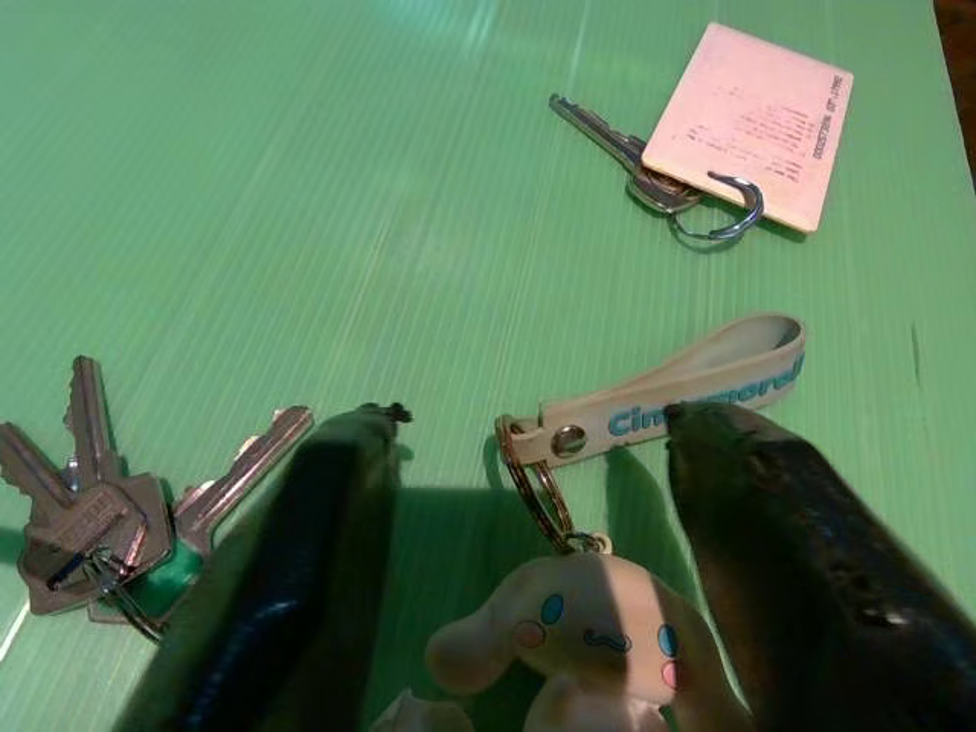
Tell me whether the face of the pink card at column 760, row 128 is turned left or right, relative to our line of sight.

right

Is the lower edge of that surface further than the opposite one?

no

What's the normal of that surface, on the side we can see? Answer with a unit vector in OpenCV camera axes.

(0.10, -0.47, -0.88)

